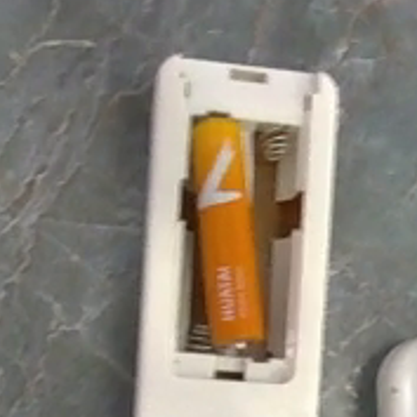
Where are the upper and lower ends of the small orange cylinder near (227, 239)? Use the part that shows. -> (213, 115) and (240, 357)
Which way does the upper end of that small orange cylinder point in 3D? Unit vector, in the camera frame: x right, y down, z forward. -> [-0.10, -0.96, 0.26]
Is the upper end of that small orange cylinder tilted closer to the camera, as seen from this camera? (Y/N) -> N
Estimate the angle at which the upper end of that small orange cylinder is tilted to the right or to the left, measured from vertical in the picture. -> left by 6 deg
